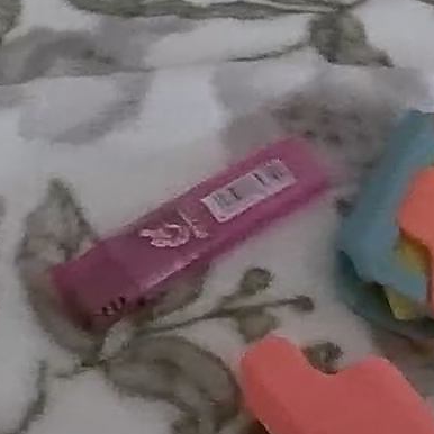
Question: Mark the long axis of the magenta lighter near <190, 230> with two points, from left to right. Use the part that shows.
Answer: <69, 312> and <315, 154>

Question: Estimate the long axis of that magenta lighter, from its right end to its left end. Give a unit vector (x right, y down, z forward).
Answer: (-0.76, 0.49, -0.44)

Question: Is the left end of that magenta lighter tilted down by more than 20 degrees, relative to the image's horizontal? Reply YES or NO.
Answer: YES

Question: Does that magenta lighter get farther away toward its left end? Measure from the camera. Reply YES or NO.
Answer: NO

